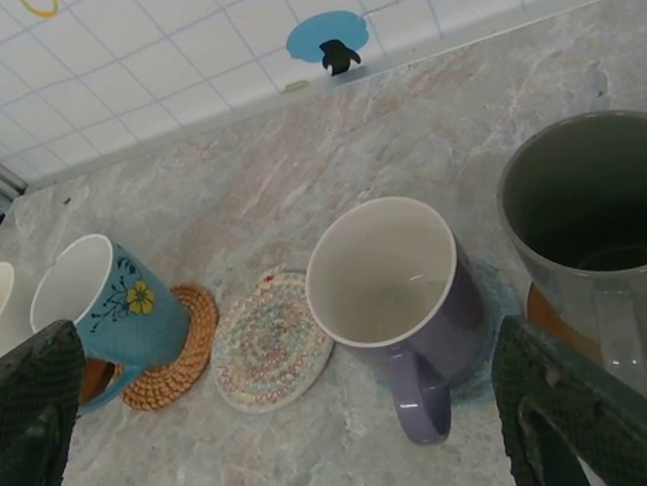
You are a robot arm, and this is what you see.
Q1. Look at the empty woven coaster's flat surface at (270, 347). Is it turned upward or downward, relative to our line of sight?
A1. up

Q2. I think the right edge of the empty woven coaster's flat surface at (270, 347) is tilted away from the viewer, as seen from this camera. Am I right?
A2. no

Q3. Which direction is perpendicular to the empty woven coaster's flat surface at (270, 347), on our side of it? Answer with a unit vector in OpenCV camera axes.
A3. (-0.48, -0.49, -0.73)

